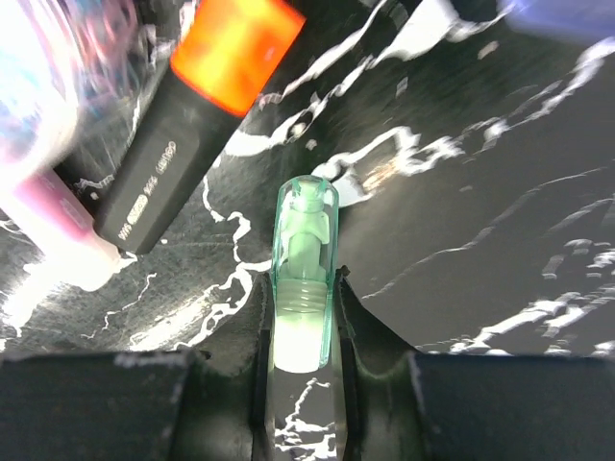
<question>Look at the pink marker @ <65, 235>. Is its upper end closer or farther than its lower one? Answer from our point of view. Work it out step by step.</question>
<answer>Ends: upper <20, 182>; lower <105, 283>
Axis, lower to upper (right, down, forward): [-0.35, -0.80, -0.49]
Result: closer</answer>
